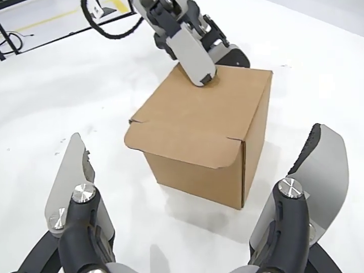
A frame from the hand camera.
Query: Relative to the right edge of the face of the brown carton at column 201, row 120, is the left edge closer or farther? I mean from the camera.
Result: Farther.
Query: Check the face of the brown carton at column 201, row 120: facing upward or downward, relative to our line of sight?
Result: Up.
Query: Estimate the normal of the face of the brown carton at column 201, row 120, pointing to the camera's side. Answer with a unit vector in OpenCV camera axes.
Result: x=-0.23, y=-0.65, z=-0.73
